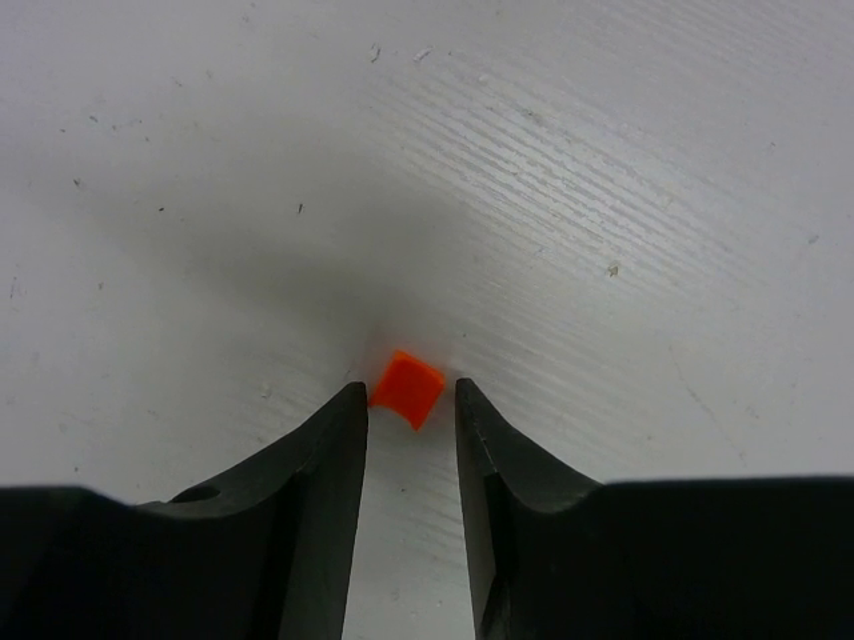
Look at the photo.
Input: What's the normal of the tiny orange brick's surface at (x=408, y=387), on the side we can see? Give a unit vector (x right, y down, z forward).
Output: x=0.02, y=0.21, z=-0.98
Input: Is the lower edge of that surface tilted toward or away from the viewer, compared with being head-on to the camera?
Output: Away from the viewer.
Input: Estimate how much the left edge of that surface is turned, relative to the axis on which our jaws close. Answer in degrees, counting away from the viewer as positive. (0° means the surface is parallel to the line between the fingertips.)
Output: -1
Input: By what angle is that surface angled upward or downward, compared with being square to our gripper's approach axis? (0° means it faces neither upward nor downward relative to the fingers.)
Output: Upward by 37 degrees.
